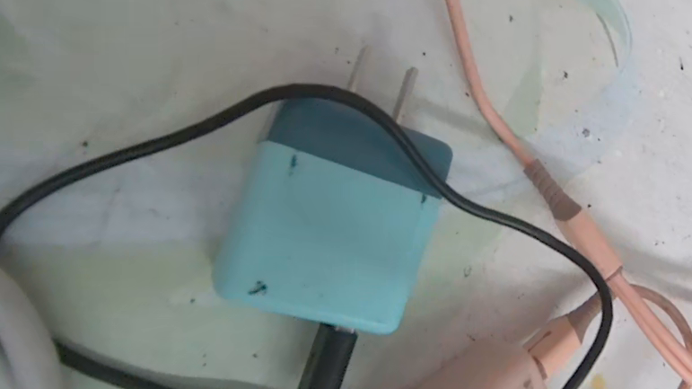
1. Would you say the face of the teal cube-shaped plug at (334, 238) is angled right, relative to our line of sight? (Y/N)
Y
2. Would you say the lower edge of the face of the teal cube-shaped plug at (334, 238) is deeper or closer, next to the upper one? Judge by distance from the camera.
deeper
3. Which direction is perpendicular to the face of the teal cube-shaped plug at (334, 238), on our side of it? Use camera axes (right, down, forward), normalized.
(0.16, 0.10, -0.98)
